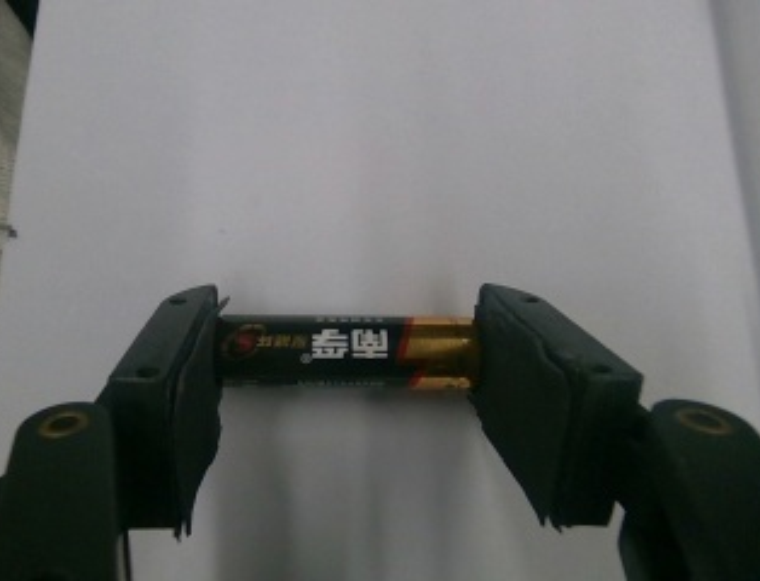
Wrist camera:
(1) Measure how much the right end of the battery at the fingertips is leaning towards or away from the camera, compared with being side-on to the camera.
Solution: 5° away from the camera
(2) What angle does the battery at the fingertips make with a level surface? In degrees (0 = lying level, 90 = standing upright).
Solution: 2°
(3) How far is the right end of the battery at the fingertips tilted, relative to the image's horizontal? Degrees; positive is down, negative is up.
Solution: 1
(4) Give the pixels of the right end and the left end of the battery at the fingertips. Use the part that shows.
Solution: (477, 356) and (216, 350)
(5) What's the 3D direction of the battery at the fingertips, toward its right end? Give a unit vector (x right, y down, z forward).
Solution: [0.99, 0.02, 0.15]
